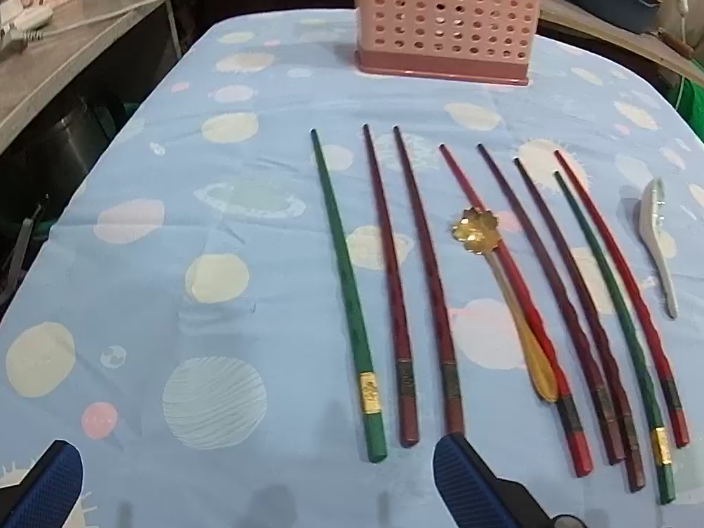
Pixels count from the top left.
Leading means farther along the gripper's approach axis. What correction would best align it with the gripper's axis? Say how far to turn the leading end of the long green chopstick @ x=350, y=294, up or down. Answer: Turn it down by 39 degrees
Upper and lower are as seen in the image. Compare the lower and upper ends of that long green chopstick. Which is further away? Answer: The upper end
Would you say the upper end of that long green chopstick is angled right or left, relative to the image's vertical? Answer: Left
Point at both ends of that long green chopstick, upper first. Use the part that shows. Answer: x=312, y=129 and x=378, y=462
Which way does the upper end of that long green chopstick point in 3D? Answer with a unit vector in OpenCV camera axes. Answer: [-0.17, -0.75, 0.64]
